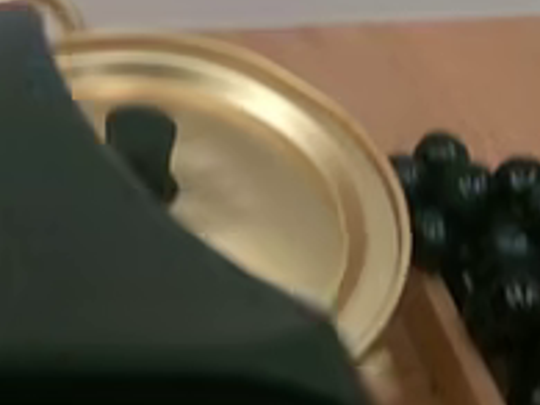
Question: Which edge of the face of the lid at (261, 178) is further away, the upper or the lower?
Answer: upper

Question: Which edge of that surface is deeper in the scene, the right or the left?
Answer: right

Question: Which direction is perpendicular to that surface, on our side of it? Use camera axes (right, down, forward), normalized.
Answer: x=0.21, y=-0.75, z=-0.62

